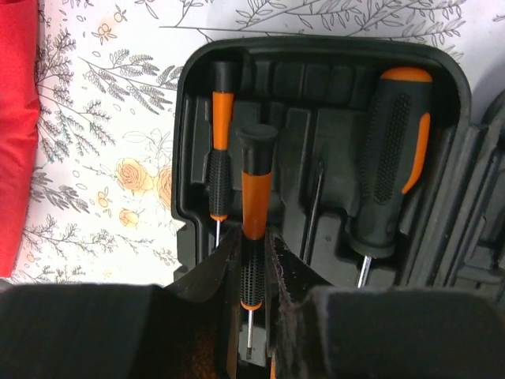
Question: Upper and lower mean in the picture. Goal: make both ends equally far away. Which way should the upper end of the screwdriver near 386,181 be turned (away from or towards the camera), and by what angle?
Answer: Turn it 22° away from the camera

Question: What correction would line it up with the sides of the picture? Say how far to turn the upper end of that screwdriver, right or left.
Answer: Turn it 14° left

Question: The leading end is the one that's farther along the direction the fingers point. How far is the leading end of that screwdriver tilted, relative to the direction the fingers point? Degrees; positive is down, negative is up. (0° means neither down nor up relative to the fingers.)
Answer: -65

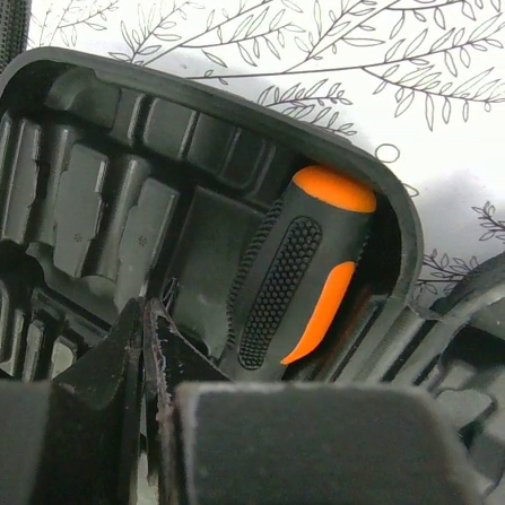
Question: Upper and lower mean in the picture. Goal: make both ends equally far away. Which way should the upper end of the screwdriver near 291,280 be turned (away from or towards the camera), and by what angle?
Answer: Turn it 26° away from the camera

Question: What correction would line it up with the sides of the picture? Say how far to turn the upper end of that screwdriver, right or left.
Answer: Turn it 23° left

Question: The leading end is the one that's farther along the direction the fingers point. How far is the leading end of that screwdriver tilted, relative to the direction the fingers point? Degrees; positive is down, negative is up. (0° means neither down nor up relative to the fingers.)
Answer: -67

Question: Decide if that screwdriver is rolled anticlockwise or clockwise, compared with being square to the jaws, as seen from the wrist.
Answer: Clockwise

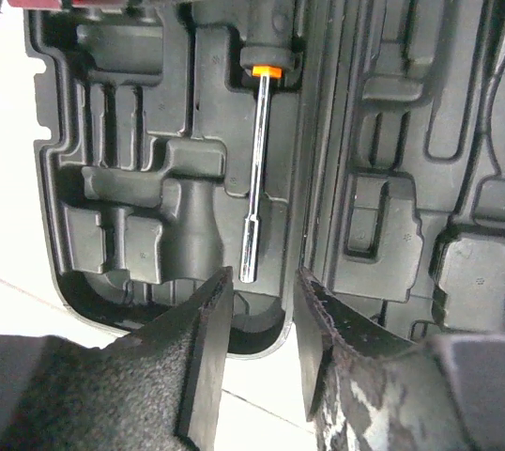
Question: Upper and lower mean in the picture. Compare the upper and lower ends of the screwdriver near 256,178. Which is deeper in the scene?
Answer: Lower

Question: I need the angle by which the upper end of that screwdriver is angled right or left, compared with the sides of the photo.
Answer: 5° right

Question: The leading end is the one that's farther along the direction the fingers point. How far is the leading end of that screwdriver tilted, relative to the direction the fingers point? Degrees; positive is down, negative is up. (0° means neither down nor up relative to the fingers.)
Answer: -59

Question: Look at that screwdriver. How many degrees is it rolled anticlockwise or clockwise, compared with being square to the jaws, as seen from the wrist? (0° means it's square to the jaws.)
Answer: 7° clockwise

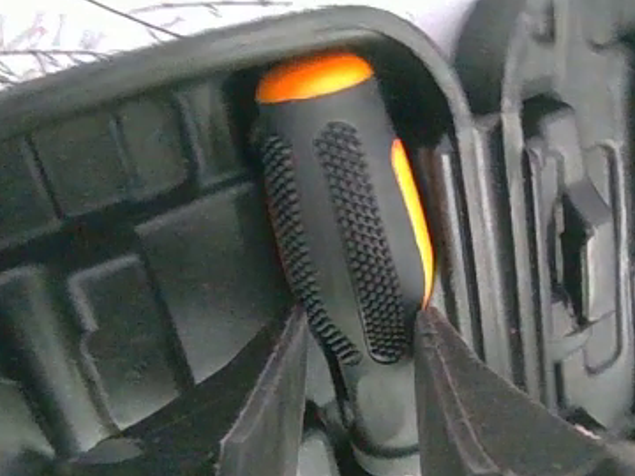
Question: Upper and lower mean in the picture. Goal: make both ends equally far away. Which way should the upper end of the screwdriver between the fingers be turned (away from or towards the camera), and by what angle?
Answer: Turn it 26° away from the camera

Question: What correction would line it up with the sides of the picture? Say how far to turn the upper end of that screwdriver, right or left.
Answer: Turn it 12° right

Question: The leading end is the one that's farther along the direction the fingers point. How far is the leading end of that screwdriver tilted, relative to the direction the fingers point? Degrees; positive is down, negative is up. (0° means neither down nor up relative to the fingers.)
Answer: -67

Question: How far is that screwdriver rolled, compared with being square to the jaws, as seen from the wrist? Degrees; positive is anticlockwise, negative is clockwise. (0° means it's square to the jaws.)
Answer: 11

